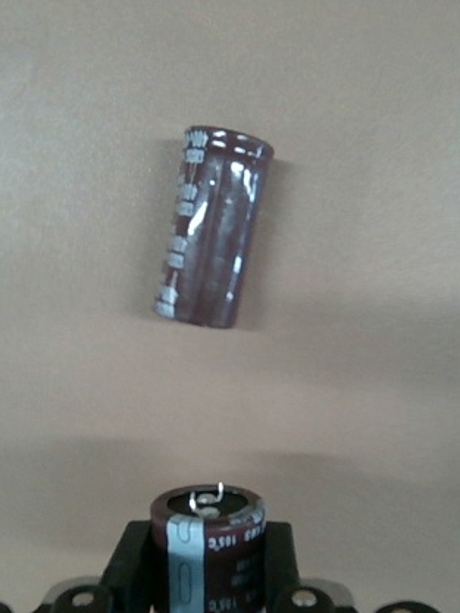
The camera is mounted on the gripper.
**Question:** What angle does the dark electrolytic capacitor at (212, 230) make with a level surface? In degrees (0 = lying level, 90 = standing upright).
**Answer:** 0°

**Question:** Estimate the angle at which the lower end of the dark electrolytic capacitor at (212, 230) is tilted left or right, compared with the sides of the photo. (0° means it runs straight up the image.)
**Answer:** 12° left

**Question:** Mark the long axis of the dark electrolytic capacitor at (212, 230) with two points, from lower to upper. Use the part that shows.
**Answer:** (192, 323) and (233, 131)

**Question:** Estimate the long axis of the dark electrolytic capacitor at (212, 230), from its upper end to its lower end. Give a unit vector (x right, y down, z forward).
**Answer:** (-0.22, 0.97, 0.09)

